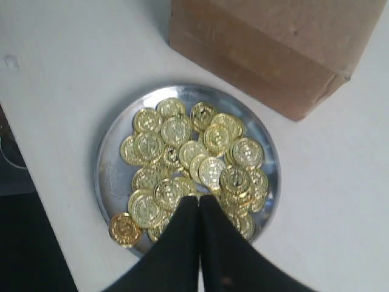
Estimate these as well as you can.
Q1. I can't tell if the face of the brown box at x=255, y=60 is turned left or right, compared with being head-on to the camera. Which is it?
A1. left

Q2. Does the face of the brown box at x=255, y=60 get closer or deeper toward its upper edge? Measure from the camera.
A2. closer

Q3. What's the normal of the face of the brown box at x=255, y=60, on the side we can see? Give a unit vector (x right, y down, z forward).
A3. (-0.54, 0.77, -0.35)

